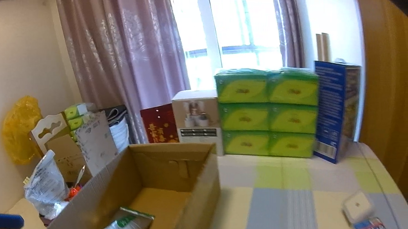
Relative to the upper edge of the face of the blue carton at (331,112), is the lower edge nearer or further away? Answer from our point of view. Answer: Further away.
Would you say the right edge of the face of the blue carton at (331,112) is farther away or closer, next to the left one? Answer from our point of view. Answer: Closer.
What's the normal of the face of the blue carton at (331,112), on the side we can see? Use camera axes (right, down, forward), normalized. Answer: (-0.71, 0.31, -0.63)
